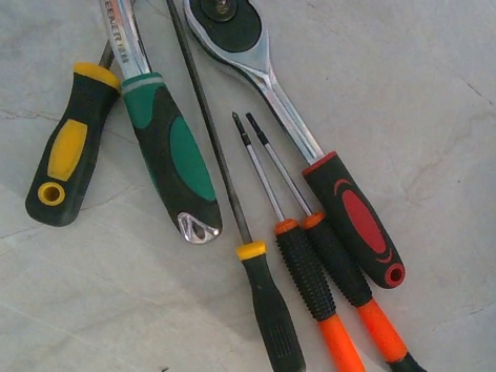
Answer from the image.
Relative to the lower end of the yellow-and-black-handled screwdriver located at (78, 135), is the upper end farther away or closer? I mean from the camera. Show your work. Ends: upper (111, 44); lower (46, 223)
Axis, lower to upper (right, down, forward): [0.30, -0.93, 0.21]
Result: farther away
